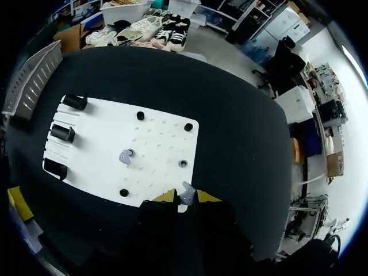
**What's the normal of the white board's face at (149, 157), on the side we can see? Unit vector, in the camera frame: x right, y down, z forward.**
x=0.27, y=-0.25, z=-0.93

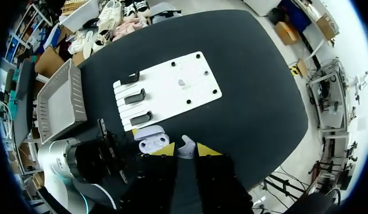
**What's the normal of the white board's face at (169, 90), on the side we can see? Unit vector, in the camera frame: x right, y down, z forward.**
x=0.03, y=-0.12, z=-0.99

